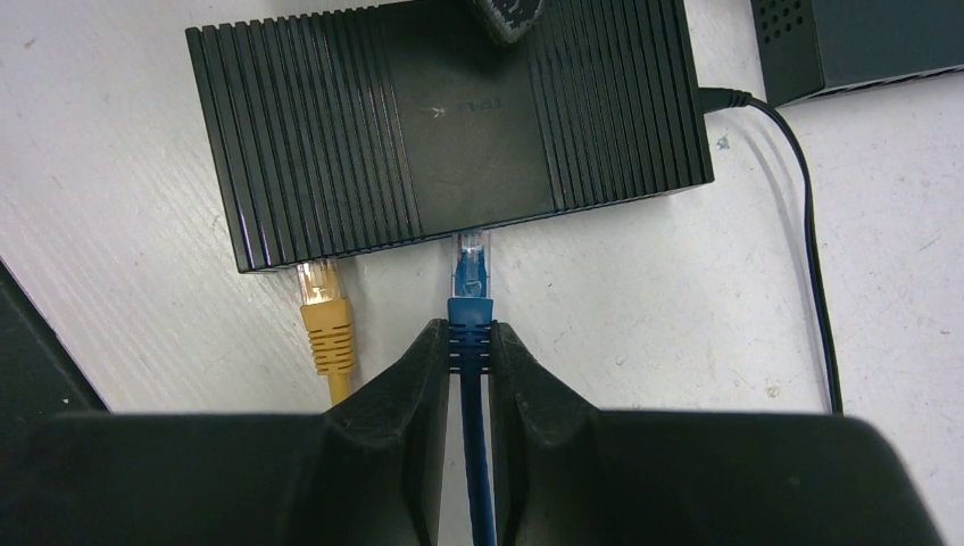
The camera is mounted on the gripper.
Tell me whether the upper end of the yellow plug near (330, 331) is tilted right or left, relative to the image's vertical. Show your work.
Ends: upper (315, 260); lower (344, 401)
Result: Left

